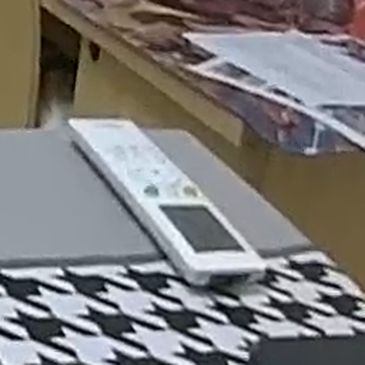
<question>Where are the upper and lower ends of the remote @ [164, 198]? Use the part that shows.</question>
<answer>[78, 111] and [246, 288]</answer>
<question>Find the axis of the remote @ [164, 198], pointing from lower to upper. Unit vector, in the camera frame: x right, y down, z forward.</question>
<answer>(-0.48, -0.44, 0.76)</answer>
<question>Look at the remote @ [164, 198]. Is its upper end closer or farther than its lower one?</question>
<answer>farther</answer>
